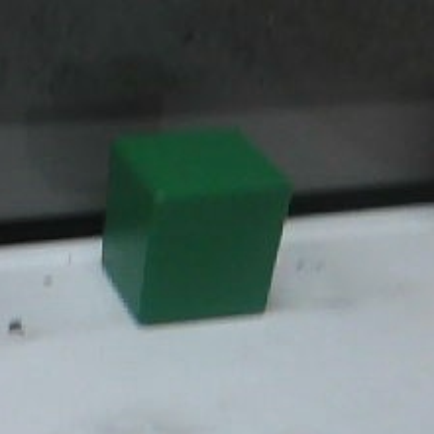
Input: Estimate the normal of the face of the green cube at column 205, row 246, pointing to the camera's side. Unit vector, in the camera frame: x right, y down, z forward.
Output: (0.34, 0.43, -0.84)
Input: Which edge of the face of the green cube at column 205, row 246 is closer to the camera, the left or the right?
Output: Left.
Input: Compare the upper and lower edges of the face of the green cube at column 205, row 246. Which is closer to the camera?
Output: Upper.
